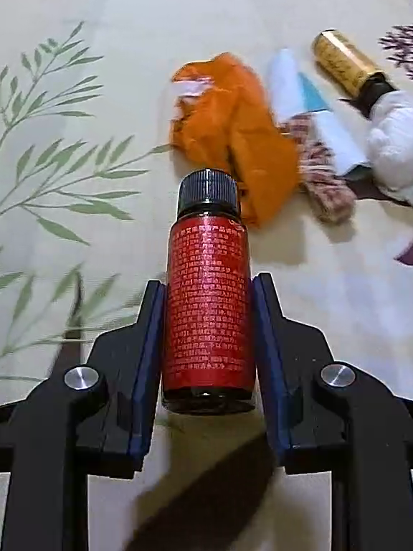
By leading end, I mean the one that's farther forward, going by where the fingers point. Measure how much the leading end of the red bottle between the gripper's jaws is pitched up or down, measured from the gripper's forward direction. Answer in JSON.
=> {"direction": "up", "degrees": 35}
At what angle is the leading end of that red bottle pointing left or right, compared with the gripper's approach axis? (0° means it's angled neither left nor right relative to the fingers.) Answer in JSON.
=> {"direction": "right", "degrees": 2}
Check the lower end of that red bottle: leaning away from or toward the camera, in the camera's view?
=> toward
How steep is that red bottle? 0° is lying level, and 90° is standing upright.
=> 3°
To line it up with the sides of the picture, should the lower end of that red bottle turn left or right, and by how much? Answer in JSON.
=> {"turn": "right", "degrees": 1}
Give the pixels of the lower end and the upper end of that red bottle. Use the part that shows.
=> (206, 414) and (212, 169)
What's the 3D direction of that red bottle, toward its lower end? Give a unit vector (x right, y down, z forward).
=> [-0.02, 0.88, -0.47]
